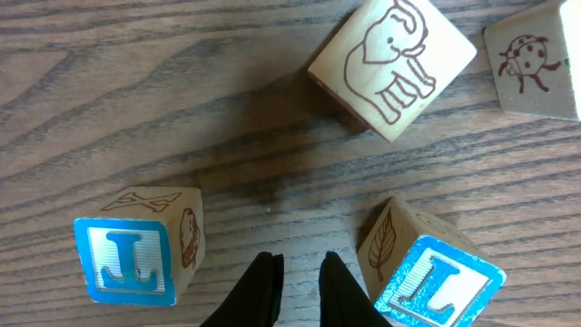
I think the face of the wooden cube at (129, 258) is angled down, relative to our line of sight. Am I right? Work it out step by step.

Normal (right, down, forward): [-0.06, 0.24, -0.97]
Result: yes

